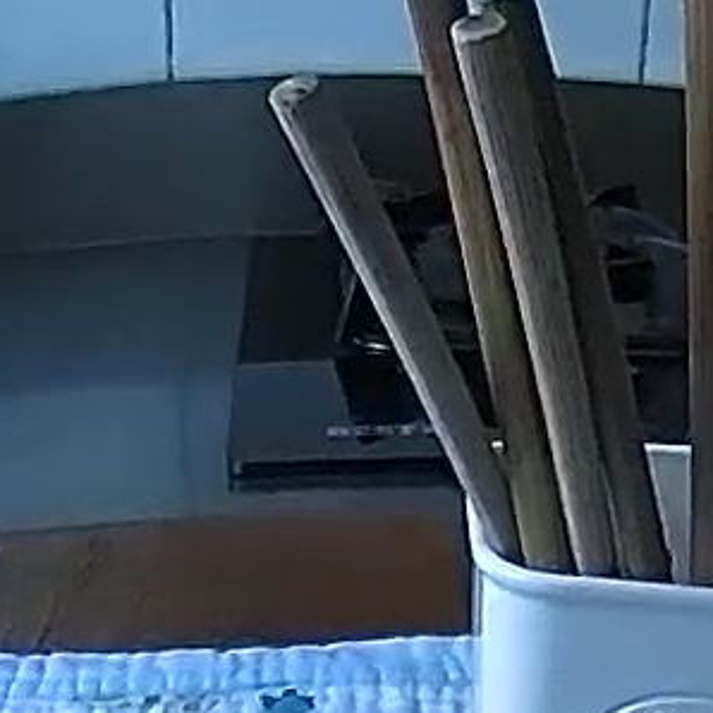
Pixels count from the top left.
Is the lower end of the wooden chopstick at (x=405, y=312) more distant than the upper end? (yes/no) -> Yes.
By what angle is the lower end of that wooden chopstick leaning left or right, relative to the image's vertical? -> 25 degrees right.
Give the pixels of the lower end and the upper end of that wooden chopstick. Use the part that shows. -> (x=515, y=553) and (x=289, y=78)
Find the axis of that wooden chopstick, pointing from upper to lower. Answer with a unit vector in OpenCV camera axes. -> (0.37, 0.75, 0.56)
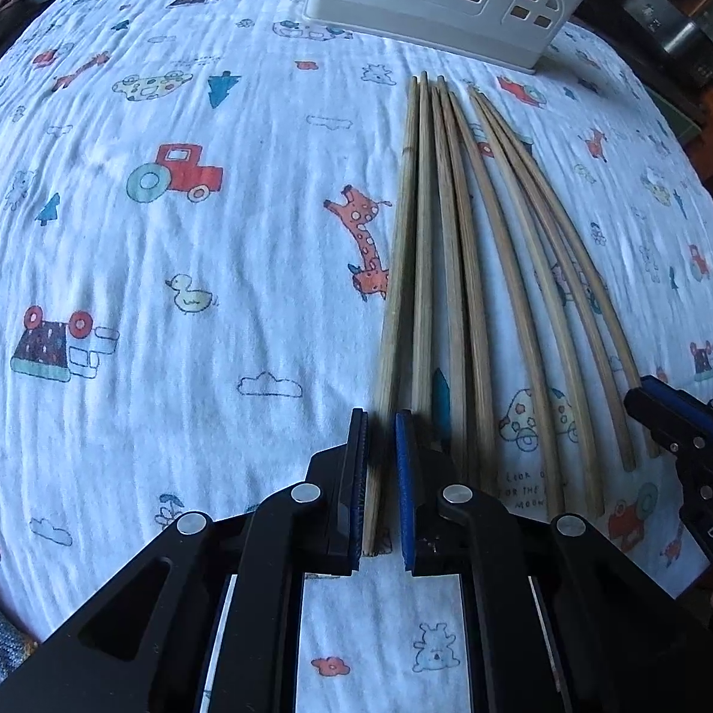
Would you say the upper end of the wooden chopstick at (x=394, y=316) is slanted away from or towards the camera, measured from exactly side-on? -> Away from the camera.
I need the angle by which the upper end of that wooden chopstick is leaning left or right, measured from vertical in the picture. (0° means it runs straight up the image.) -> 6 degrees right.
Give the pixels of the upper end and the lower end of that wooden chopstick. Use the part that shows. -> (x=418, y=77) and (x=366, y=555)
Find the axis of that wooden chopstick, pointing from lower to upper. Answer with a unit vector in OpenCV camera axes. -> (0.13, -0.97, 0.22)
